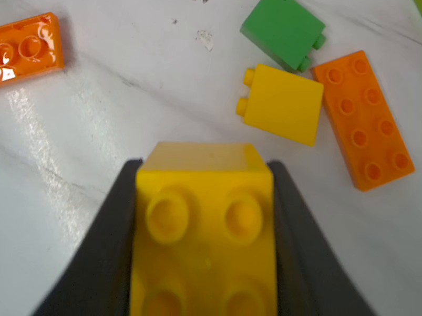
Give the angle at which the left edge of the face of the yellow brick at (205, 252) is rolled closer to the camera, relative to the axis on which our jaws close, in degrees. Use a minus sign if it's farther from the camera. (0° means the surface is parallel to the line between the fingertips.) 1
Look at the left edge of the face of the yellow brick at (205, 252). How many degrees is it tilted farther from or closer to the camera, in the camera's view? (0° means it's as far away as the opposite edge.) closer by 1°
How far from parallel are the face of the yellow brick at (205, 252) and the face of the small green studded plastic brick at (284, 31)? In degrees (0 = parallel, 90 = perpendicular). 5°
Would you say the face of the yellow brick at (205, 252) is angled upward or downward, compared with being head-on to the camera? down
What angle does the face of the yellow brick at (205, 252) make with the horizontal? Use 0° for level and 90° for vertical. 5°
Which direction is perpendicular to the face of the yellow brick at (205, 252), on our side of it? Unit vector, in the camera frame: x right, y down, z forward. [0.04, 0.16, -0.99]
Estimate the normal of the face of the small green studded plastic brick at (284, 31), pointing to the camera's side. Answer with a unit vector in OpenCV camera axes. [0.02, 0.09, -1.00]
